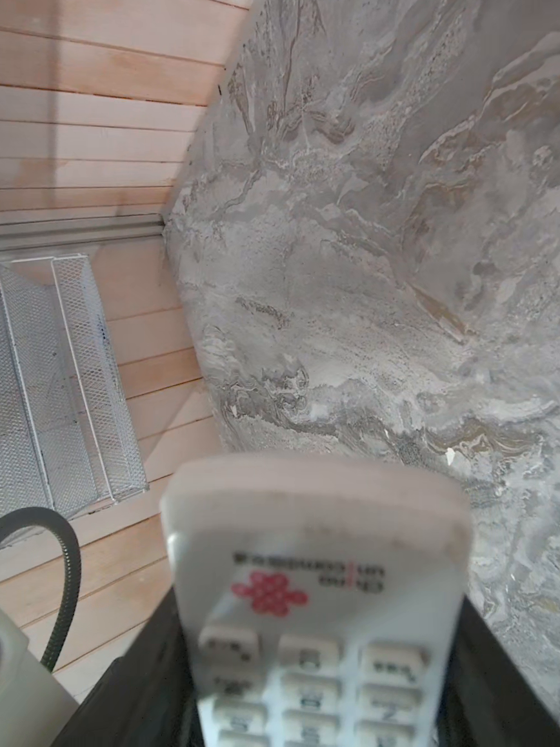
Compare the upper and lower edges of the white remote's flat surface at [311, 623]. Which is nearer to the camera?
the upper edge
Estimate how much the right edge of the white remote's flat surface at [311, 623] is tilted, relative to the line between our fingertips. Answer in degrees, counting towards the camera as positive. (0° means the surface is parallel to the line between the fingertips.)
8
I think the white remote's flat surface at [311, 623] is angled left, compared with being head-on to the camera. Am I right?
yes
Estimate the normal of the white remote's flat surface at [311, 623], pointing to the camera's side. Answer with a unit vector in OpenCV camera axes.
[-0.18, 0.37, -0.91]
